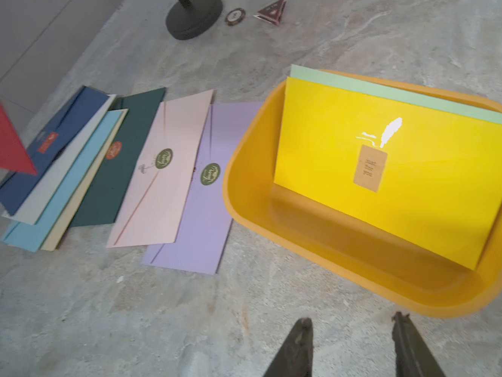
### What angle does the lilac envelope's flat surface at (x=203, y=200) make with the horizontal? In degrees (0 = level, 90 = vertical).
0°

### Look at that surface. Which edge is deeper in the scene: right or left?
left

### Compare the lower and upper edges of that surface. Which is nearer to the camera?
lower

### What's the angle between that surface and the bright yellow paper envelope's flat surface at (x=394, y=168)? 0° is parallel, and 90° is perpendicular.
42°

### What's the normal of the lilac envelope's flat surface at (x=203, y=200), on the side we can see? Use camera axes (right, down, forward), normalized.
(-0.54, -0.39, -0.75)

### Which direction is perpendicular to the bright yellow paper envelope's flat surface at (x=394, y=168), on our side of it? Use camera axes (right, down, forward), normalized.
(-0.70, 0.30, -0.65)

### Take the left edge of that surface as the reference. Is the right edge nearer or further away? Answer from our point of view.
nearer

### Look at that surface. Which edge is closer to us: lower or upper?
upper

